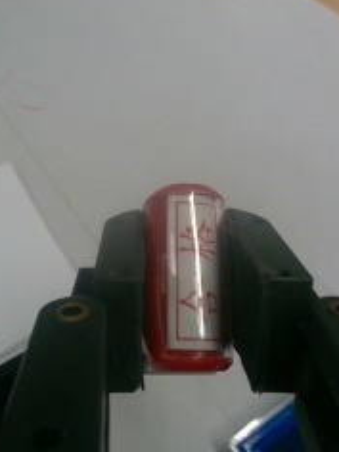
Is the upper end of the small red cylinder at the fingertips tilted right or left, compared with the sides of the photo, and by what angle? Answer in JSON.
{"direction": "left", "degrees": 2}
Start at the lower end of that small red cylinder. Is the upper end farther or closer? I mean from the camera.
farther
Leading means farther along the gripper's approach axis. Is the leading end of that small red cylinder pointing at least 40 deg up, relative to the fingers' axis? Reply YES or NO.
YES
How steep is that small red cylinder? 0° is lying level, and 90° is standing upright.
9 deg
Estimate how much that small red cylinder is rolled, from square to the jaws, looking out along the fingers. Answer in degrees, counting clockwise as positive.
0
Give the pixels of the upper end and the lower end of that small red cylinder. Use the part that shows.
<179, 185> and <184, 371>
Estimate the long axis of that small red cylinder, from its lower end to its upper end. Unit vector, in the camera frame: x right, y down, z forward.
(-0.02, -0.93, 0.37)
